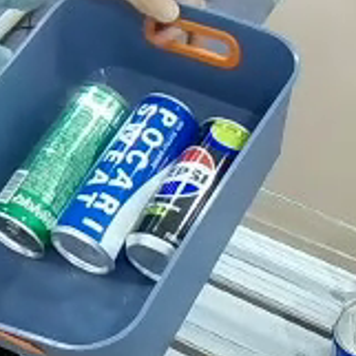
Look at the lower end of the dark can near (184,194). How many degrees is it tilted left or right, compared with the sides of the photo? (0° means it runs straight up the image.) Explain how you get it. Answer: Ends: lower (136,268); upper (233,120)
Result: 33° left
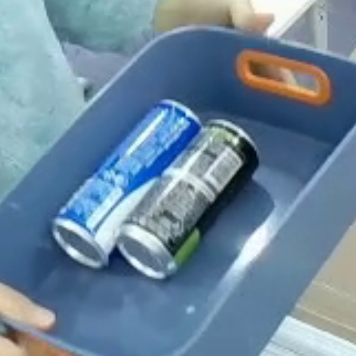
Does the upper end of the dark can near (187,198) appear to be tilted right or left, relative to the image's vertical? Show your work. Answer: Ends: upper (243,132); lower (133,266)
Result: right
